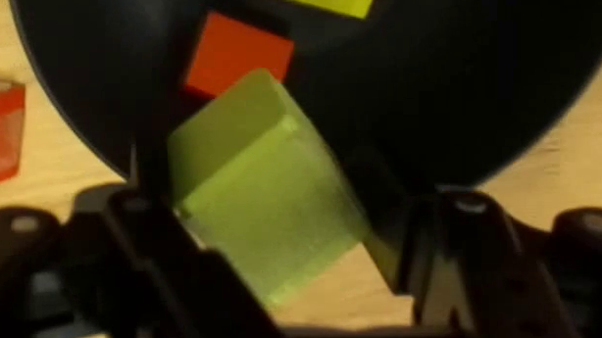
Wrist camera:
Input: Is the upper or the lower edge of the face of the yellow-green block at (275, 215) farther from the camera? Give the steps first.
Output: Normal (right, down, forward): [0.34, 0.29, -0.89]
Result: lower
